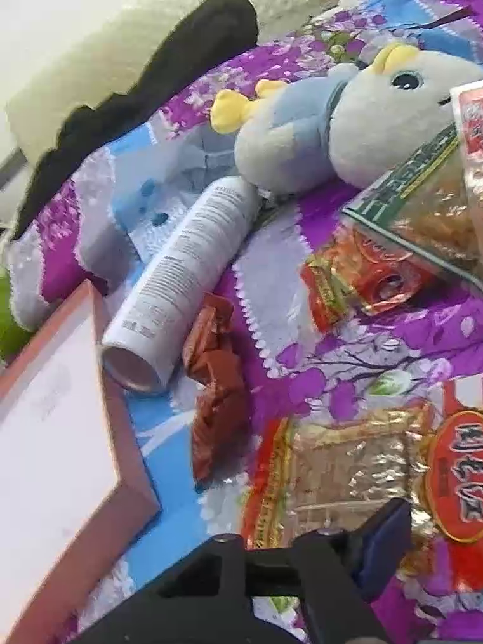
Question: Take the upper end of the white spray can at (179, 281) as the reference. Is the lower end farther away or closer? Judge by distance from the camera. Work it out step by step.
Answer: Ends: lower (123, 387); upper (248, 182)
Axis, upper to lower (right, down, forward): (-0.33, 0.72, -0.61)
Result: Closer

